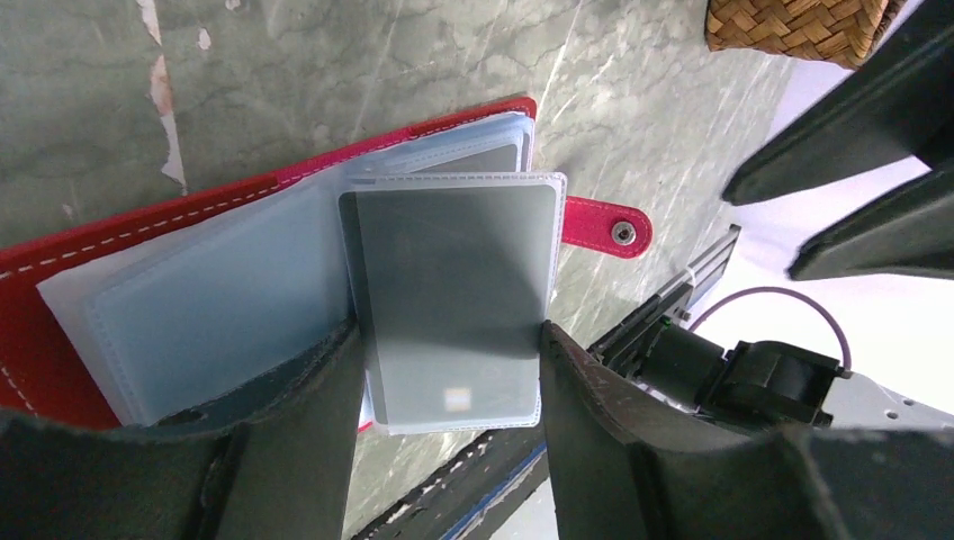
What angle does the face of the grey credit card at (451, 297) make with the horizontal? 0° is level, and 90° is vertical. 49 degrees
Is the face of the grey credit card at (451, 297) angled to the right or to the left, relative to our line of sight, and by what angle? 3 degrees to the left
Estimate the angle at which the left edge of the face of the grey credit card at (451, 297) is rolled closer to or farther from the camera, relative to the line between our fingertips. 0 degrees
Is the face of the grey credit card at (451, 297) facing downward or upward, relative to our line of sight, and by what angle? 33 degrees downward
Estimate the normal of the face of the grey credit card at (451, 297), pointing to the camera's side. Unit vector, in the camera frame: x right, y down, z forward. [0.00, 0.49, -0.87]
